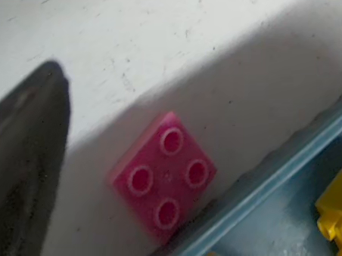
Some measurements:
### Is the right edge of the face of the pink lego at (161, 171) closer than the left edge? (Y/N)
N

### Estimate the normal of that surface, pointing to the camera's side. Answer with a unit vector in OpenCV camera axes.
[0.24, 0.03, -0.97]

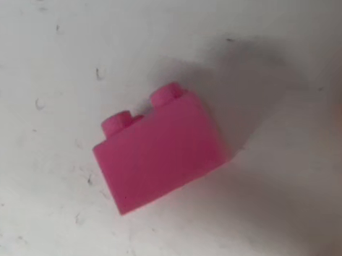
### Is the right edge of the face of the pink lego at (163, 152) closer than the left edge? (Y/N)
Y

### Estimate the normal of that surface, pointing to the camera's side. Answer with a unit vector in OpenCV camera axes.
[-0.18, 0.02, -0.98]

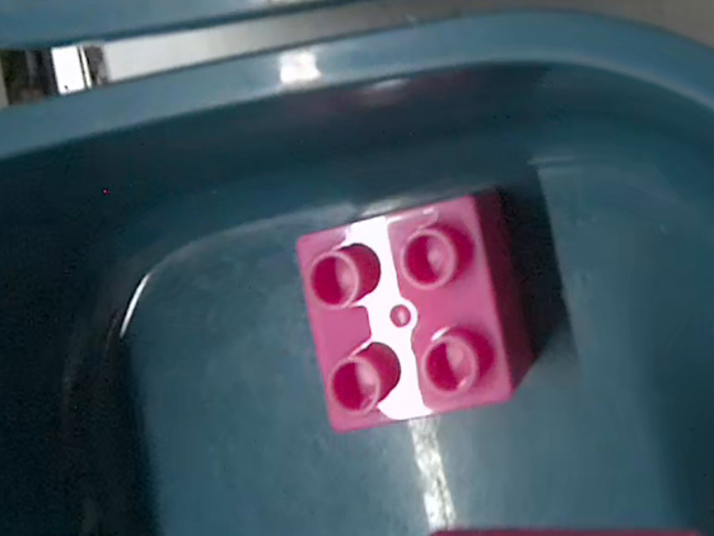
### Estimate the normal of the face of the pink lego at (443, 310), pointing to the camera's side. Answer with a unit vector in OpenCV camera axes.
[-0.36, 0.14, -0.92]

